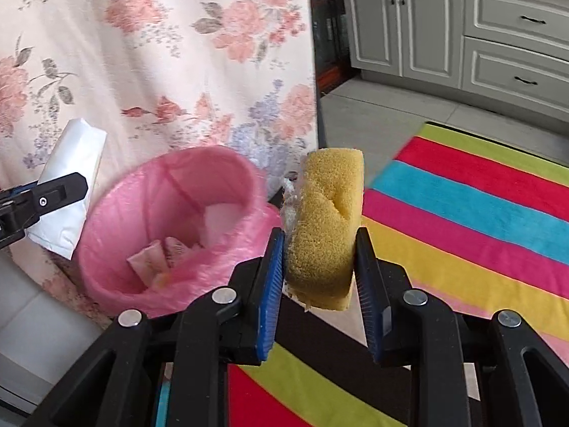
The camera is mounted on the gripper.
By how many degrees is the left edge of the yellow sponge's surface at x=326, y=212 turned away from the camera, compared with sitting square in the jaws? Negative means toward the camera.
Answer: 3
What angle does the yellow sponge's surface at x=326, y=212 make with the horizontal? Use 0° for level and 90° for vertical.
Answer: 15°
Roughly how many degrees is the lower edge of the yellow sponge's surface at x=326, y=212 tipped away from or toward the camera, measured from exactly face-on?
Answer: toward by 29°
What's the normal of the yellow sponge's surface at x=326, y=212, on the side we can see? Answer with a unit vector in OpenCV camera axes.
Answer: (-0.13, -0.49, -0.86)
